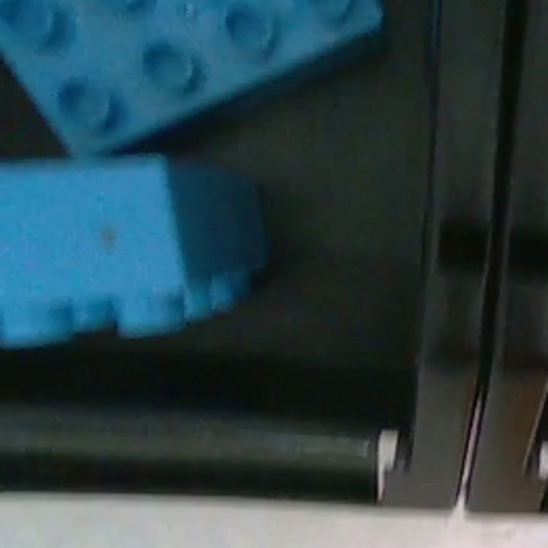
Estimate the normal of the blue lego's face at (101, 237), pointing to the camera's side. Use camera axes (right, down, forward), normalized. [-0.16, 0.07, -0.99]
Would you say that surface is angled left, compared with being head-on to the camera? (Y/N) Y
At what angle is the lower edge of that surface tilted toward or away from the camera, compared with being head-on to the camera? away by 2 deg
